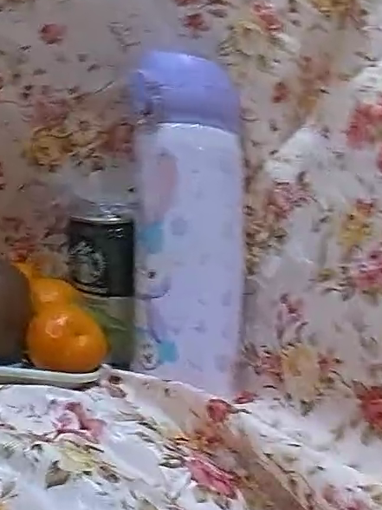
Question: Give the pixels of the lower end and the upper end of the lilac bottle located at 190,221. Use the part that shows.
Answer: 186,391 and 175,52

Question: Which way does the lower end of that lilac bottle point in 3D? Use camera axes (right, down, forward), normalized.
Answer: [-0.04, 1.00, 0.00]

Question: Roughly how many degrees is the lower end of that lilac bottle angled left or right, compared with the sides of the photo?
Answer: right by 2 deg

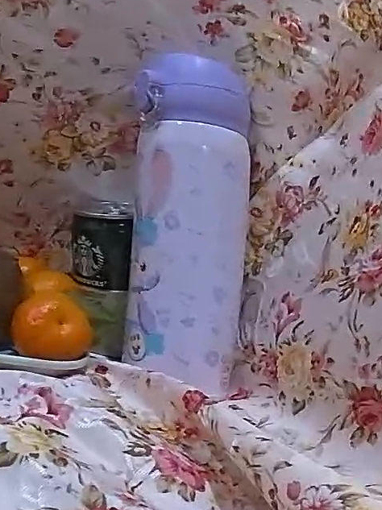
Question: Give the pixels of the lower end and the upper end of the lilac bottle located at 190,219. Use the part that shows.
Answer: 173,388 and 193,52

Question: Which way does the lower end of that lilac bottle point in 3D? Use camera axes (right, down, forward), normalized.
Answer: [-0.11, 0.99, -0.01]

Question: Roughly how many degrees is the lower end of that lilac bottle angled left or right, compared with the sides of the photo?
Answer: left by 3 deg

